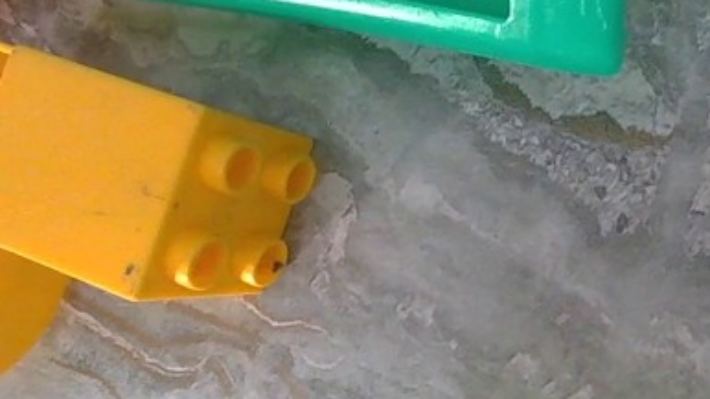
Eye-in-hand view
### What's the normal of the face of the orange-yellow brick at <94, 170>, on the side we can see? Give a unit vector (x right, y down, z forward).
x=-0.45, y=-0.09, z=-0.89

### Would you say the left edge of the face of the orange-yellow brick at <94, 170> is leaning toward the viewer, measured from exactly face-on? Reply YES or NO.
NO

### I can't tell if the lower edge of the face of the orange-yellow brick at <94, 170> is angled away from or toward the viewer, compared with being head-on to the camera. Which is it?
Toward.

